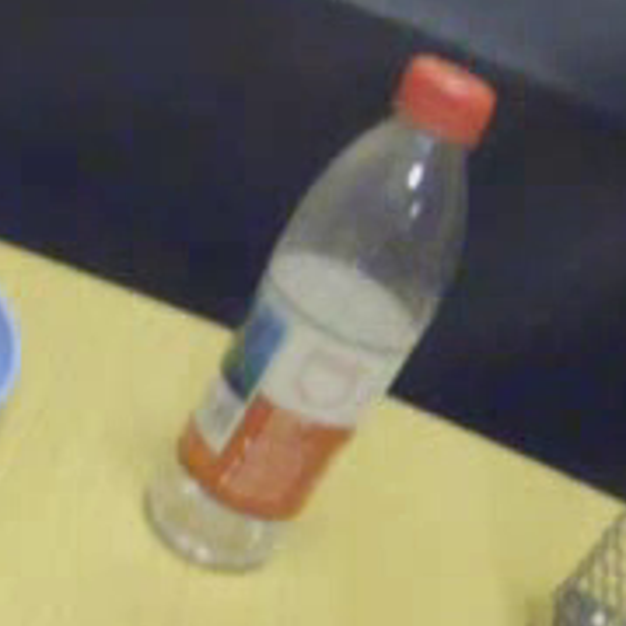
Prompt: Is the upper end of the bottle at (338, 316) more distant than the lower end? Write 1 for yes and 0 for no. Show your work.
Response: Ends: upper (463, 68); lower (179, 554)
Axis, lower to upper (right, down, forward): [0.47, -0.83, -0.30]
Result: 0

